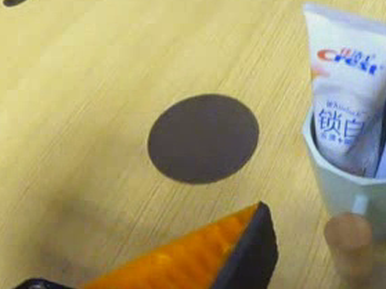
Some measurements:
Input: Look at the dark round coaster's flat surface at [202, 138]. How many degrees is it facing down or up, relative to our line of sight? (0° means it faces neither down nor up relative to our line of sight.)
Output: Up by 37°.
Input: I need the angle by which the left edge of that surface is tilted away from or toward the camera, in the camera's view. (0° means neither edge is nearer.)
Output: Away by 19°.
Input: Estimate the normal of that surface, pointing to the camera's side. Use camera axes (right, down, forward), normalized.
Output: [-0.28, -0.57, -0.77]
